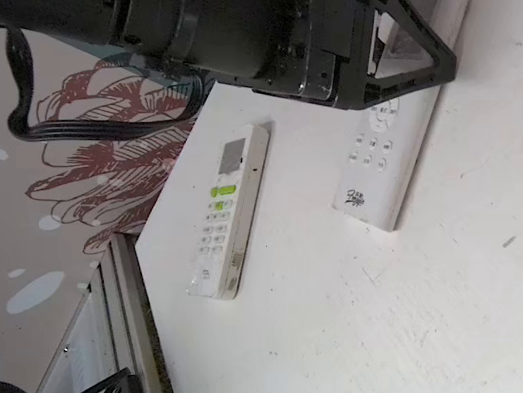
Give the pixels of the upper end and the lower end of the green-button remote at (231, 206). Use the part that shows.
(254, 117) and (207, 298)
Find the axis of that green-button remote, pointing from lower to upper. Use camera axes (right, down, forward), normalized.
(0.24, -0.96, 0.15)
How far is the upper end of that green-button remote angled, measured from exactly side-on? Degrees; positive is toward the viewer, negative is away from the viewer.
-7
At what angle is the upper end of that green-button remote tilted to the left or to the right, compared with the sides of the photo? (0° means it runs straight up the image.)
14 degrees right
